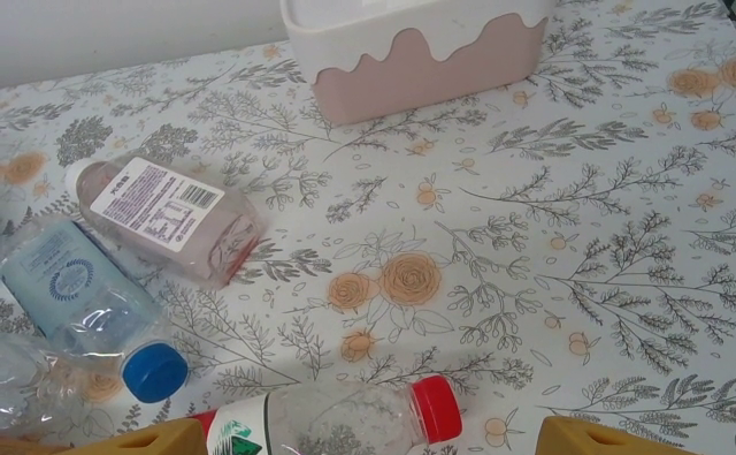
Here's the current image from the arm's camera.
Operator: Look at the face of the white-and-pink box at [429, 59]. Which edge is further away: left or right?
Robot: right
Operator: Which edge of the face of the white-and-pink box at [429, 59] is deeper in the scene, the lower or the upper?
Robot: lower
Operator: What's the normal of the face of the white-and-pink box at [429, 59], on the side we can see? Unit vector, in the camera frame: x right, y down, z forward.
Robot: (0.16, 0.82, -0.55)
